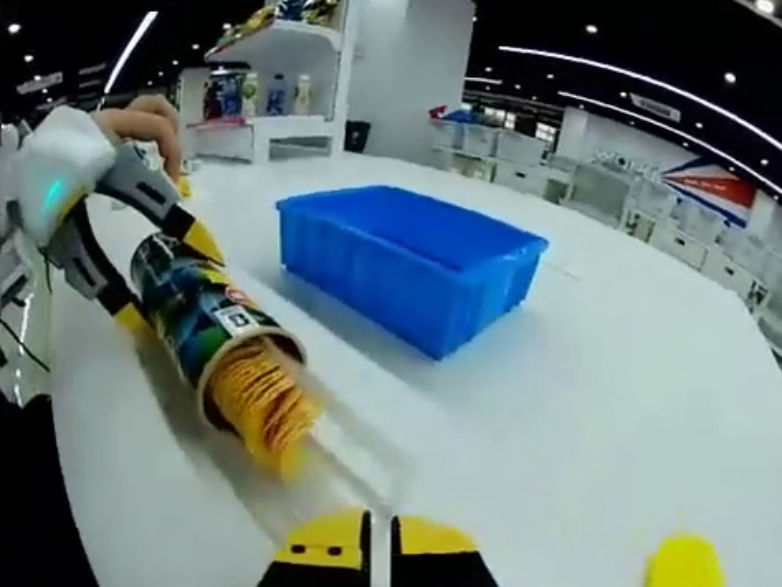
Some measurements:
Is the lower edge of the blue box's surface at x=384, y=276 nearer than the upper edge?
nope

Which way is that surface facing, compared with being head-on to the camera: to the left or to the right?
to the left

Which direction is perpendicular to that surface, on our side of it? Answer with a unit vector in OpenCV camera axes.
[-0.68, 0.36, -0.64]

